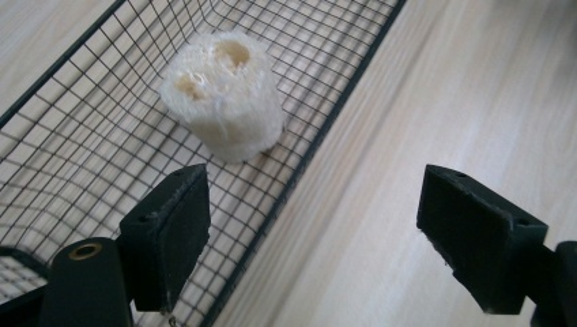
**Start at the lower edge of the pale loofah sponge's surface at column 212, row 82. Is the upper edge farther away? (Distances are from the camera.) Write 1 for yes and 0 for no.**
1

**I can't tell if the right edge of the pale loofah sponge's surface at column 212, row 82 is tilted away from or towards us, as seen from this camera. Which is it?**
towards

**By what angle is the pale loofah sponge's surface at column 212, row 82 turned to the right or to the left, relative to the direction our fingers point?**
left by 8°

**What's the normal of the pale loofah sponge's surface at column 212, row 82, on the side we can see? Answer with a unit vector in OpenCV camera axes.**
x=-0.11, y=-0.41, z=-0.91

